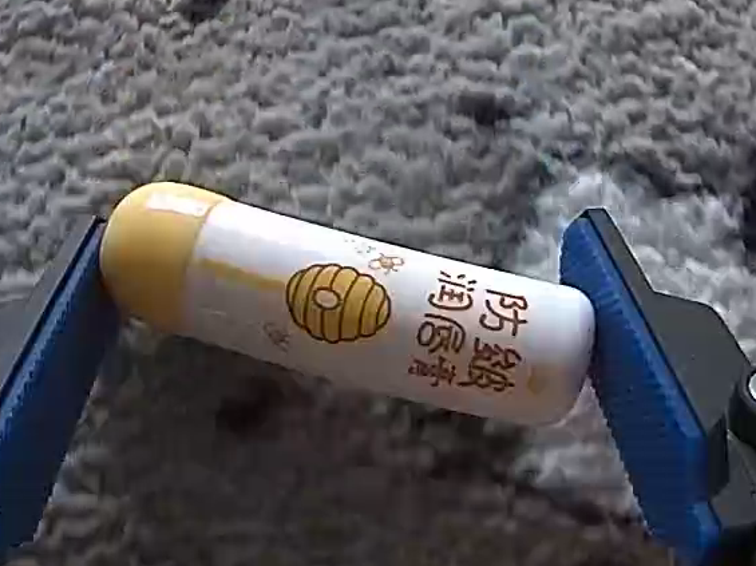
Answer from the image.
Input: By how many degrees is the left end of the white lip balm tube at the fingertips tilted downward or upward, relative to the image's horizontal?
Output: Up by 16 deg
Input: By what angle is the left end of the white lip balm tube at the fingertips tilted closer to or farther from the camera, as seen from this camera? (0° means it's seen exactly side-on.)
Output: Farther by 7 deg
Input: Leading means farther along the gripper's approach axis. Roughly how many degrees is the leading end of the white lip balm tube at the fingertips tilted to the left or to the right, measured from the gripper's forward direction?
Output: Left by 75 deg
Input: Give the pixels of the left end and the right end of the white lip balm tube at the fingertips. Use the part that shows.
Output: [105, 230] and [588, 367]
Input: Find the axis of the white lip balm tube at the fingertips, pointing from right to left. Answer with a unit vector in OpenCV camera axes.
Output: [-0.96, -0.27, 0.09]
